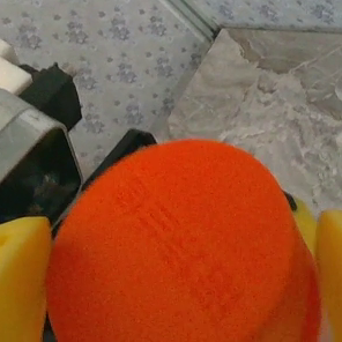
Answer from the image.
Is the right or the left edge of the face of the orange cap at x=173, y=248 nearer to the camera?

Right.

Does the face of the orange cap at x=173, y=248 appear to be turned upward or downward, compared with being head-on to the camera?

Up.

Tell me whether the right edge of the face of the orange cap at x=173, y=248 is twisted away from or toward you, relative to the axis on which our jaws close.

Toward.

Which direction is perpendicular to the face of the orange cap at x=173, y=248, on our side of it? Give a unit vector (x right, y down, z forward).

[-0.23, -0.40, -0.88]

